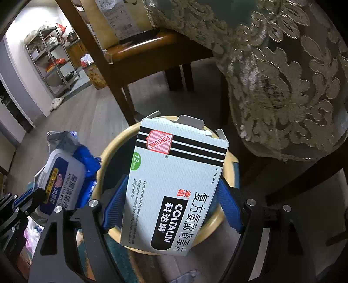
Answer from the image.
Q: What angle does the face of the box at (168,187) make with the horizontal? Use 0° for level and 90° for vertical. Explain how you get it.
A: Normal (right, down, forward): [0.08, 0.04, -1.00]
Up: [-0.18, -0.57, -0.80]
Result: 40°.
